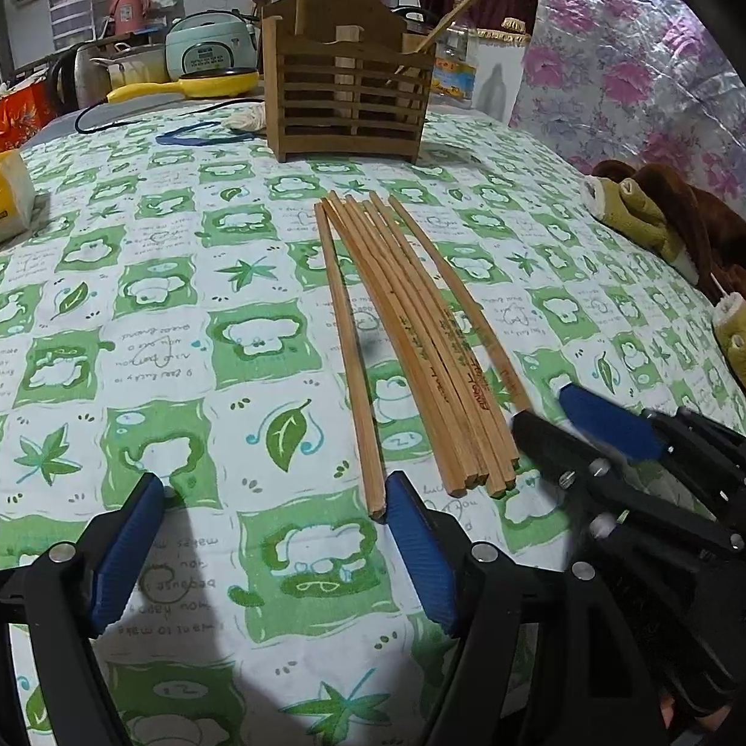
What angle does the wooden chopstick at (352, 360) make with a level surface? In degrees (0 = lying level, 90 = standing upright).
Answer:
0°.
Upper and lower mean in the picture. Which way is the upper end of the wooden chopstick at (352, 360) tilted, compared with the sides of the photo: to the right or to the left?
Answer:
Left.
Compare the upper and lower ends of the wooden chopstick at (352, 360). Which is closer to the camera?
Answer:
Lower.
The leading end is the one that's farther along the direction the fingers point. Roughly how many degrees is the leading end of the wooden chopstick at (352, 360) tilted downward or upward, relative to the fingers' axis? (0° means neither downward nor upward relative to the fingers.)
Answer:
Up by 39°.
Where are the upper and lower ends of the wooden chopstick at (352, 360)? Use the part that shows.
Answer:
(316, 203) and (377, 519)
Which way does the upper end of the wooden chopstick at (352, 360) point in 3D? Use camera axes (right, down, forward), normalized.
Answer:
x=-0.18, y=-0.79, z=0.58
